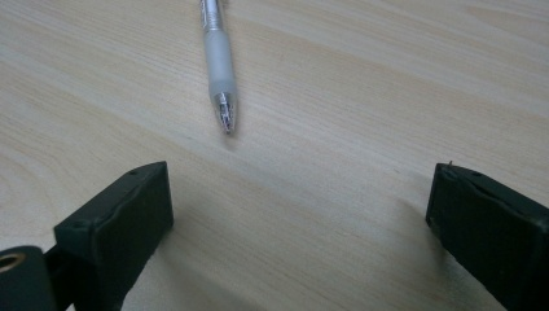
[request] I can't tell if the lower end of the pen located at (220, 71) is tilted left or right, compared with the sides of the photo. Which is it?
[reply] right
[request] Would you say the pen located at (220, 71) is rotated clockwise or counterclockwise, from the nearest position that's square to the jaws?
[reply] counterclockwise
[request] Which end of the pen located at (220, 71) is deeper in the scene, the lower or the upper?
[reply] the upper end
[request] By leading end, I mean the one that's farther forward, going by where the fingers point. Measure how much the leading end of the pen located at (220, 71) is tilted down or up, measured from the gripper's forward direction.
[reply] up by 49 deg
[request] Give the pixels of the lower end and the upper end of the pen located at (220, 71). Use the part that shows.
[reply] (230, 134) and (208, 0)
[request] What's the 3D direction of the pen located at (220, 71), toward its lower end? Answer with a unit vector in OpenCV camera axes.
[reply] [0.20, 0.90, -0.39]
